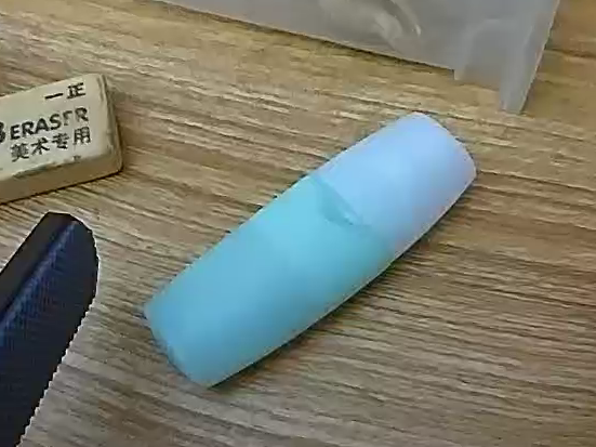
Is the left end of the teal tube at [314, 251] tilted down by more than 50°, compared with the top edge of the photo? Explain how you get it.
Ends: left [170, 363]; right [453, 133]
Result: nope

